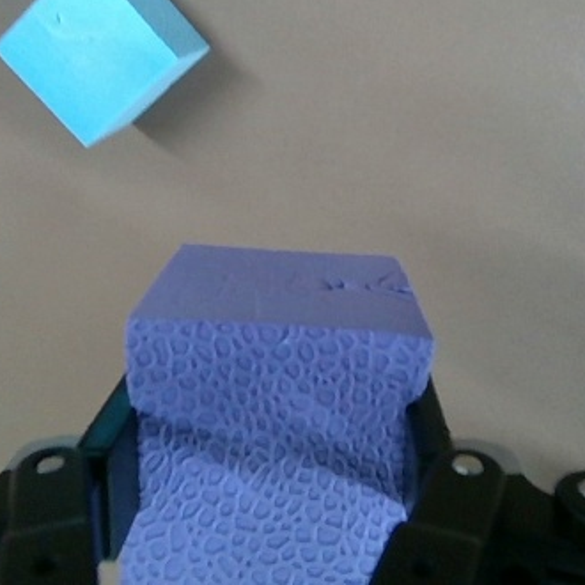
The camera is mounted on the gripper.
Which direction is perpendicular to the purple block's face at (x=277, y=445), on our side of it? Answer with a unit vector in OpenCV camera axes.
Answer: [0.00, 0.31, -0.95]
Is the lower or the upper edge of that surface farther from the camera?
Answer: the lower edge
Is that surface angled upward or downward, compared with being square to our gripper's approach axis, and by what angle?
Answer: 3° downward
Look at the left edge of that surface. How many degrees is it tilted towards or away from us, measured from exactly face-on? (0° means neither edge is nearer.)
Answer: 1° away from us
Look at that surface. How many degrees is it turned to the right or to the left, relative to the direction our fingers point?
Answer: 2° to the right
